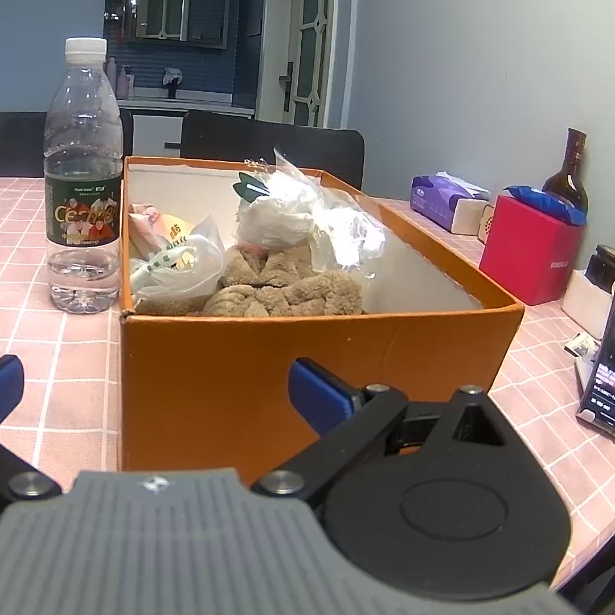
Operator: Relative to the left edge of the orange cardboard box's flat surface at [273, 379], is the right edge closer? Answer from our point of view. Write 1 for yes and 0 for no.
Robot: 0
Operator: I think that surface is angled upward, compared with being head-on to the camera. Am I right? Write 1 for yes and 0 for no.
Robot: 0
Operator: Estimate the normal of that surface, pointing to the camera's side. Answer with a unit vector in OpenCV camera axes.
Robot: (0.37, 0.47, -0.80)
